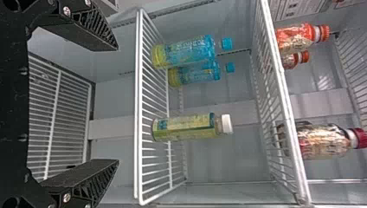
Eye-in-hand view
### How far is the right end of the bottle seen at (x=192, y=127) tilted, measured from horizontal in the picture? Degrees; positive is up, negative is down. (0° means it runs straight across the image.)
7

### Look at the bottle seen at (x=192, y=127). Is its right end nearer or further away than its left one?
nearer

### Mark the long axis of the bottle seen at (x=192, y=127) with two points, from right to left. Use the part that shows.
(x=231, y=123) and (x=152, y=132)

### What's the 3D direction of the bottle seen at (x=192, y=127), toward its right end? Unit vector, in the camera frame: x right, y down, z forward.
x=0.97, y=-0.14, z=-0.20

